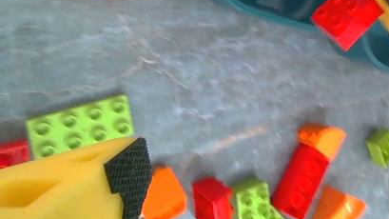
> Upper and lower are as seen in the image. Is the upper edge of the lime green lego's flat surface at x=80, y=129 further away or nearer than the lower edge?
nearer
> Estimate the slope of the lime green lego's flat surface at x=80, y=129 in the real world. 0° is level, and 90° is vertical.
4°
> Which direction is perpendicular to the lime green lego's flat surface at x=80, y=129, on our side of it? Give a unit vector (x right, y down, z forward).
(0.36, 0.10, -0.93)
